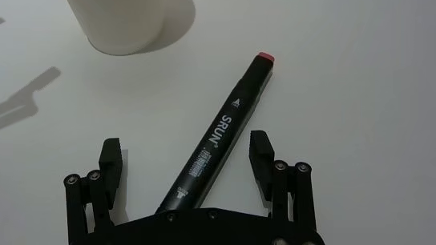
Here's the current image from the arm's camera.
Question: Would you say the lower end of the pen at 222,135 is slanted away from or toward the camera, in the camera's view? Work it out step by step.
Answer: Ends: lower 169,222; upper 270,55
Axis, upper to lower (right, down, forward): (-0.47, 0.73, -0.50)
Result: Toward.

